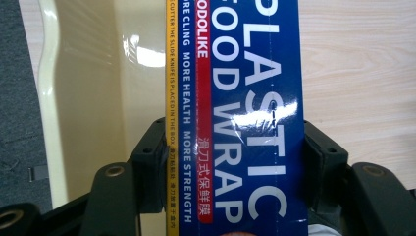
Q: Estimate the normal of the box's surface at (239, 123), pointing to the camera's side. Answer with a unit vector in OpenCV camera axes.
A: [0.06, -0.08, -1.00]
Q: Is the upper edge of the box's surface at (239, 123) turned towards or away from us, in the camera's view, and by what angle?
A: 3 degrees away
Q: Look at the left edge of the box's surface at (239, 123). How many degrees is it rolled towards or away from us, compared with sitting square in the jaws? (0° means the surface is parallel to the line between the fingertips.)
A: 3 degrees towards
